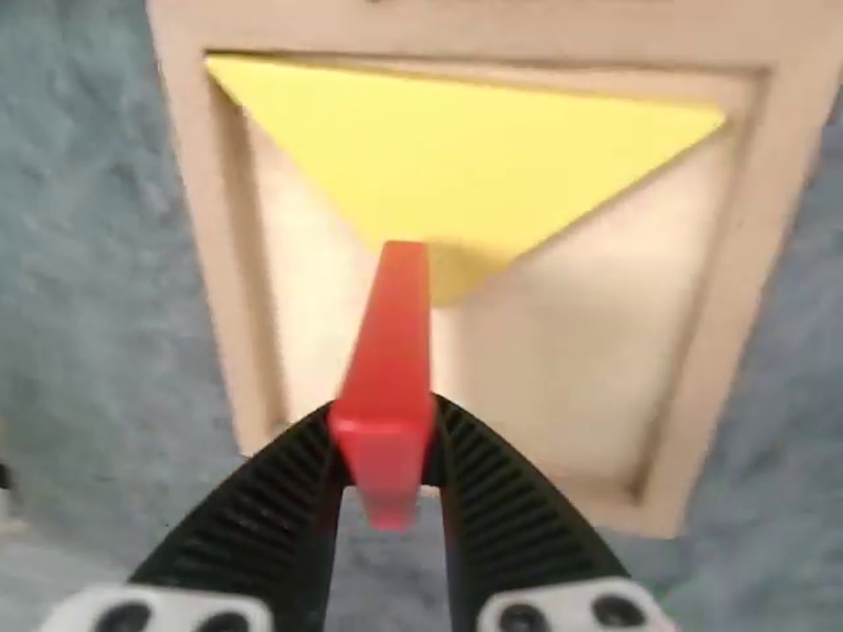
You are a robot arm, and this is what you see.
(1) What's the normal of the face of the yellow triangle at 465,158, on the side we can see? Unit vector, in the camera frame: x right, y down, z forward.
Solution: x=-0.21, y=0.48, z=-0.85
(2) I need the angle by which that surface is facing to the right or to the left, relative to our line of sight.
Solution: left by 9 degrees
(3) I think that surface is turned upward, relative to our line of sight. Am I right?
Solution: no
